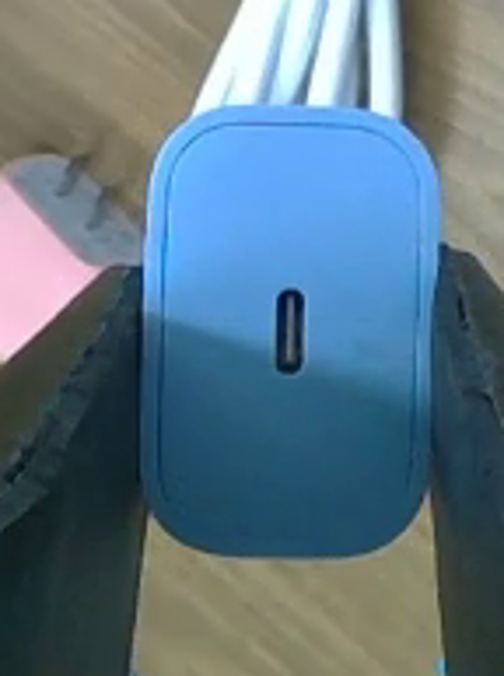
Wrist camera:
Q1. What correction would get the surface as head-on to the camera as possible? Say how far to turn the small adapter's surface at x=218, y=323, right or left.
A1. turn it 3 degrees right

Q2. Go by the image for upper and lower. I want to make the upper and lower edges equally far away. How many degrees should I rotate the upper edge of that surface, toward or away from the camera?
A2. turn it 6 degrees away from the camera

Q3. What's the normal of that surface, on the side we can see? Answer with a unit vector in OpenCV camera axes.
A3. x=-0.02, y=0.11, z=-0.99

